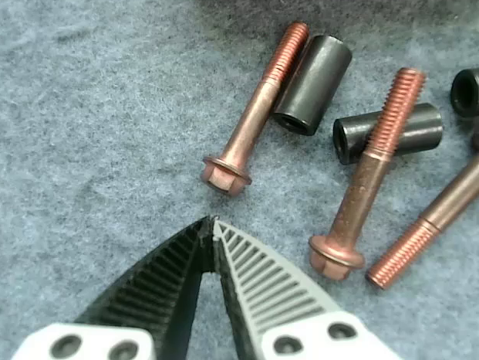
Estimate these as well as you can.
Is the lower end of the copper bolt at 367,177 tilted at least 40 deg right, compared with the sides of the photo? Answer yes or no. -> No
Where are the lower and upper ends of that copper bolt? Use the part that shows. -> 326,276 and 413,69
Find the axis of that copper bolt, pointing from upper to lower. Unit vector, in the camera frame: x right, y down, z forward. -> x=-0.32, y=0.93, z=0.19
